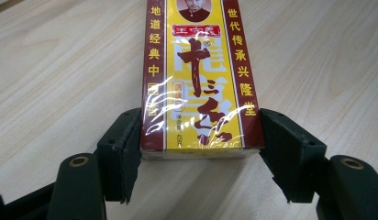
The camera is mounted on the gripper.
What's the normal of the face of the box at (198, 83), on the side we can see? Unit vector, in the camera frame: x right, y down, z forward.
(0.08, -0.37, -0.93)
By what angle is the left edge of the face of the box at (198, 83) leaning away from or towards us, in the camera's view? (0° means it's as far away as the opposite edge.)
8° towards.
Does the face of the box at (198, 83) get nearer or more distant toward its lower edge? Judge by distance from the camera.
Nearer.
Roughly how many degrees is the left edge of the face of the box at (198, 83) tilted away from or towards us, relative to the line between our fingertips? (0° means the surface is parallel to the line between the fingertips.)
3° towards.
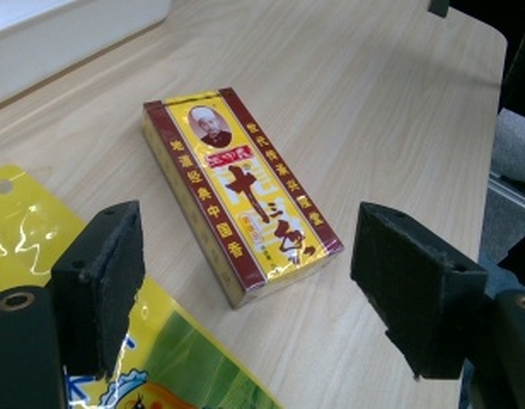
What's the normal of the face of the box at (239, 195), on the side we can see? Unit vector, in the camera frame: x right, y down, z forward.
(0.29, -0.55, -0.79)
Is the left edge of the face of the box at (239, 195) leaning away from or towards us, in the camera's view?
Towards.
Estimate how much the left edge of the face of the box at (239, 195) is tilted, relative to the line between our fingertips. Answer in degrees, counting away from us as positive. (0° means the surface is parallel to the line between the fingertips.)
-11
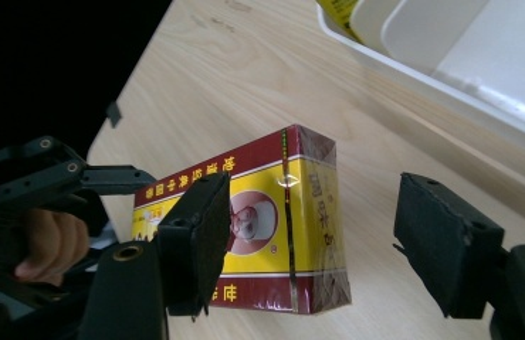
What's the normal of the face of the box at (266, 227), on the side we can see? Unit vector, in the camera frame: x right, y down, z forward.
(-0.64, -0.19, -0.75)
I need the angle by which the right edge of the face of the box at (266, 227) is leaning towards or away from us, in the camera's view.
39° towards.
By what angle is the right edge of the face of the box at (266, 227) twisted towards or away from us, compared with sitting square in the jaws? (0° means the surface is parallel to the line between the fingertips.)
36° towards.
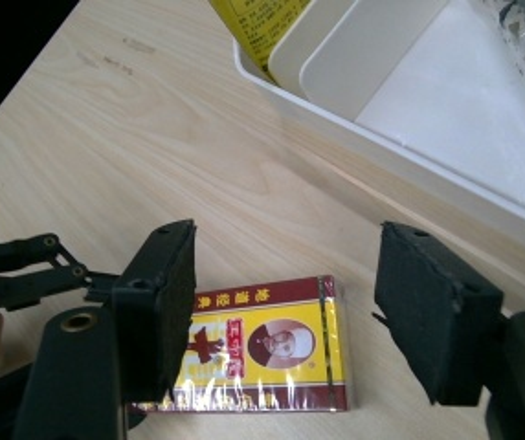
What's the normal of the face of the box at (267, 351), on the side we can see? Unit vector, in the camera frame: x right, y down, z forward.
(-0.39, -0.34, -0.85)
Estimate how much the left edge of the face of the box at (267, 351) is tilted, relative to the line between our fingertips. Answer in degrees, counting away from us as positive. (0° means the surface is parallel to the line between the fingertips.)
25
